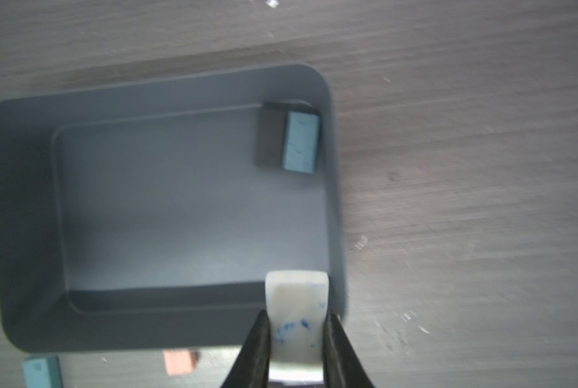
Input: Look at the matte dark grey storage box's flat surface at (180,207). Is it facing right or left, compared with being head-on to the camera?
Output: left
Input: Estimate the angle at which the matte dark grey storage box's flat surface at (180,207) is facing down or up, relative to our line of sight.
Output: down by 6°
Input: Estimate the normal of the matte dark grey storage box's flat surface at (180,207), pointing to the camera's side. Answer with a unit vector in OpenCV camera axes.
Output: x=-0.13, y=0.03, z=-0.99
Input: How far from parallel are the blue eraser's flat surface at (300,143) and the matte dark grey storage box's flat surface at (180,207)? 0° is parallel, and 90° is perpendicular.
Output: 1°
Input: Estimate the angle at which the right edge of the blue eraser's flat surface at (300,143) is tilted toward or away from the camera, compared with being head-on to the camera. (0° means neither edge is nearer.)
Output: toward by 4°
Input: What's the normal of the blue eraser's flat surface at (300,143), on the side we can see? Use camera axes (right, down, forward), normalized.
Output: x=-0.12, y=0.02, z=-0.99
